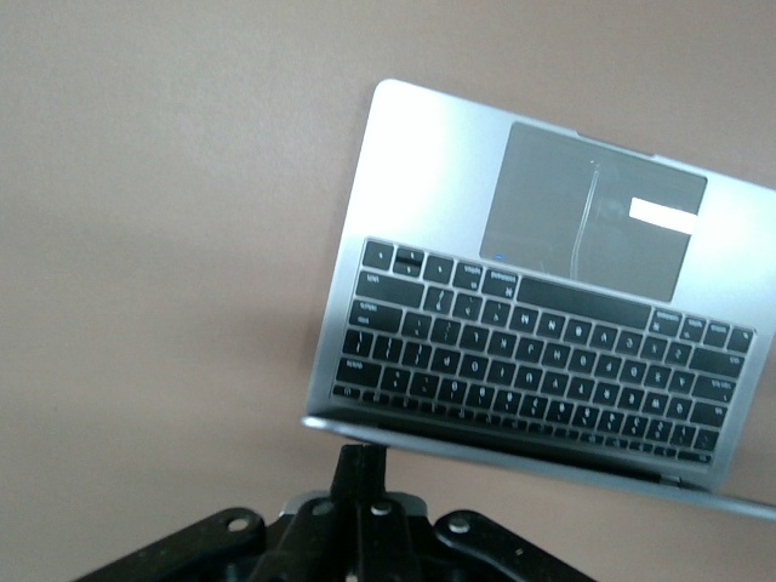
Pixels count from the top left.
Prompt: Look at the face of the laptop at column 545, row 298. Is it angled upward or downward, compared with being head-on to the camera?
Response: down

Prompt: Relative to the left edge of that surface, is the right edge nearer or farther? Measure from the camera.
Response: farther

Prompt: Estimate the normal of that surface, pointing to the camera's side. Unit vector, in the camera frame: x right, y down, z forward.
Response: (0.10, 0.14, -0.99)

